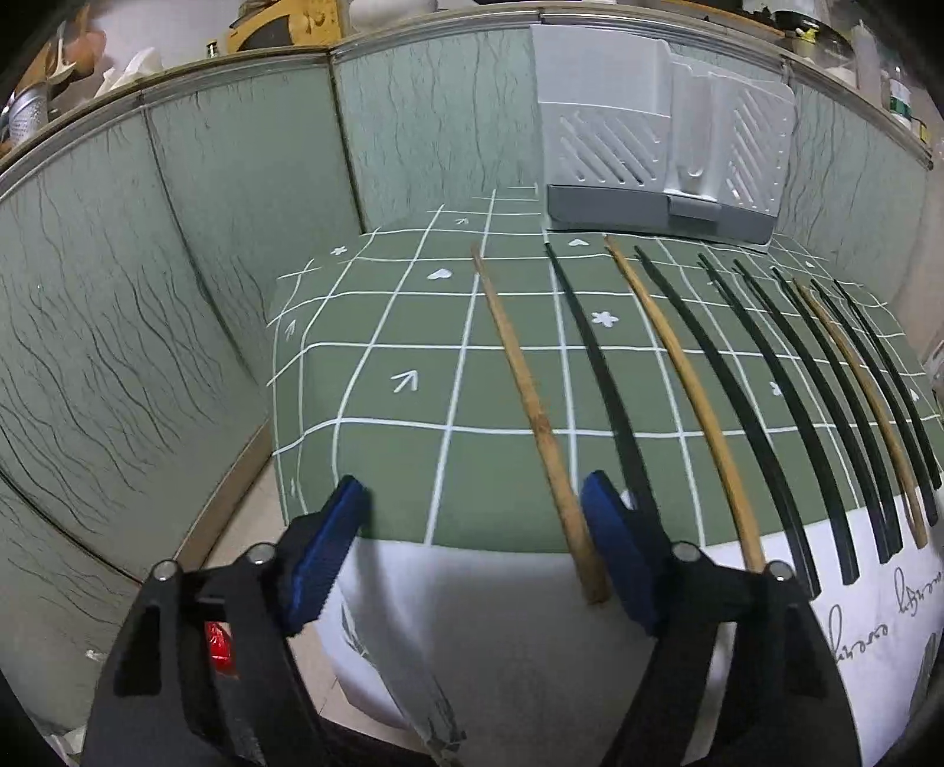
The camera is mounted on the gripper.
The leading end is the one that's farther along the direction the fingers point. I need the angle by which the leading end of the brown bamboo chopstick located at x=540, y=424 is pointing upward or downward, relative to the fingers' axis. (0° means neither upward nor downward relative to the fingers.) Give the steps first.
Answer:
Ends: upper x=471, y=246; lower x=597, y=603
Axis, lower to upper (right, down, forward): [-0.16, -0.70, 0.70]
Fingers: [-0.01, -0.25, 0.97]
Result: Upward by 30°.
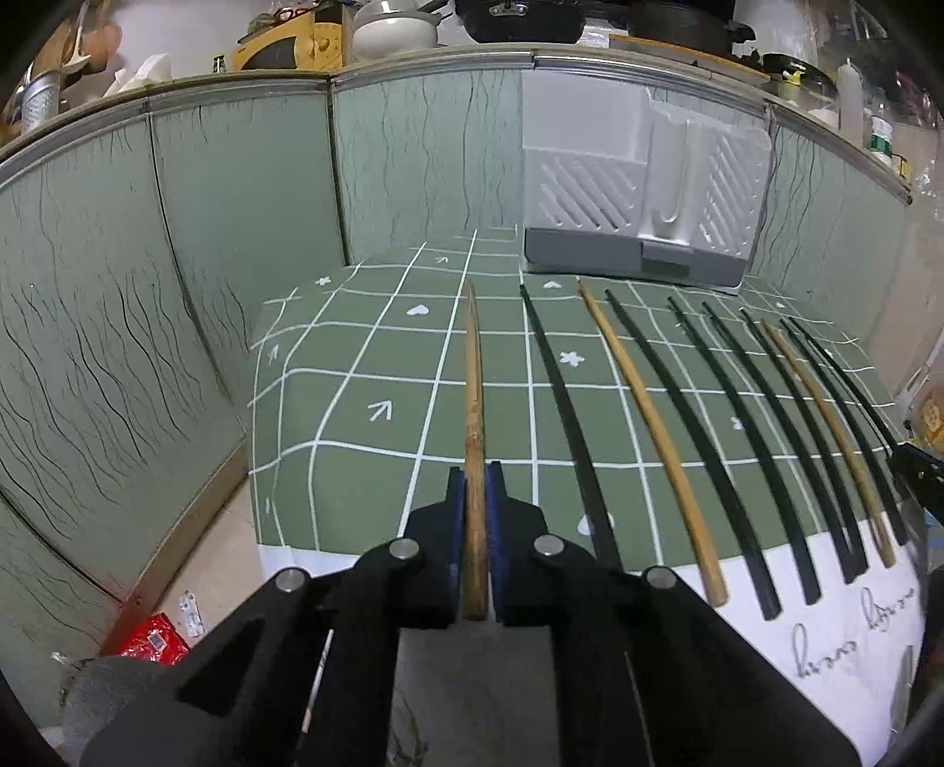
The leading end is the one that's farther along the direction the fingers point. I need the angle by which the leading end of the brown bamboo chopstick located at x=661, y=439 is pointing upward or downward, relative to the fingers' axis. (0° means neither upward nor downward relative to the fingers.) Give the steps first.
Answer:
Ends: upper x=577, y=281; lower x=721, y=605
Axis, lower to upper (right, down, forward): [-0.04, -0.67, 0.74]
Fingers: [-0.01, -0.25, 0.97]
Result: Upward by 28°.
